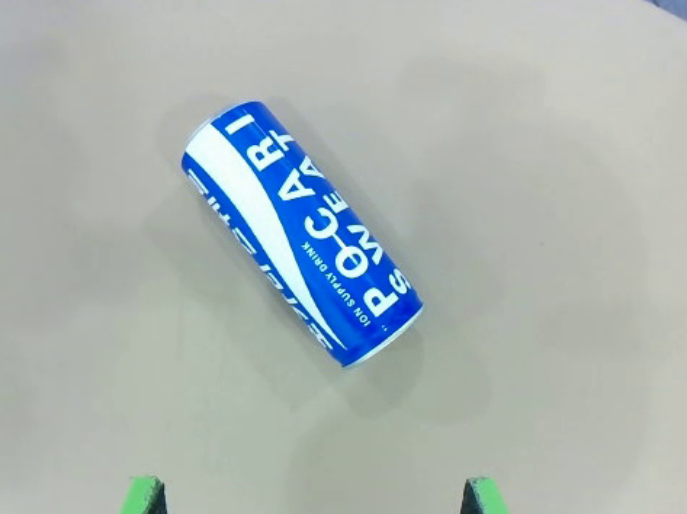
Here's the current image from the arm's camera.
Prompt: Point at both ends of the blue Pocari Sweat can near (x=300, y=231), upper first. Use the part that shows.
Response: (x=210, y=119) and (x=387, y=344)

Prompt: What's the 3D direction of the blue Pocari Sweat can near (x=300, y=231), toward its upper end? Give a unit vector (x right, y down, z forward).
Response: (-0.61, -0.79, 0.03)

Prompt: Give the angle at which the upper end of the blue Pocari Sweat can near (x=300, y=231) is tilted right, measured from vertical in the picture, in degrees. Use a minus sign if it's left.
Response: -38

